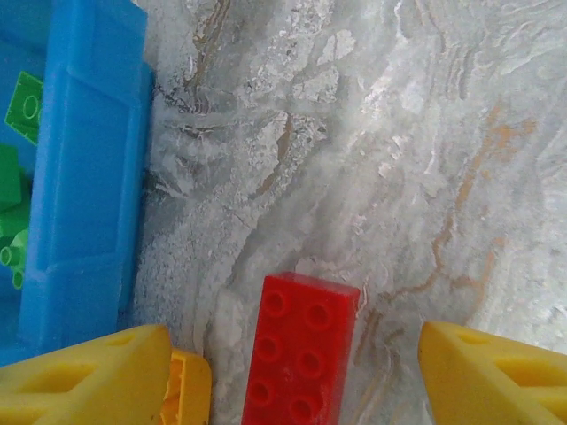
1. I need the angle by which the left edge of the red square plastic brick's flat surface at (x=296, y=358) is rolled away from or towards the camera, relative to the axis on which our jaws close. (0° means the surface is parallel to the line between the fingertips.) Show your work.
Normal (right, down, forward): [-0.39, -0.04, -0.92]
Line between the fingertips: [1.00, 0.00, -0.03]
Result: away by 22 degrees
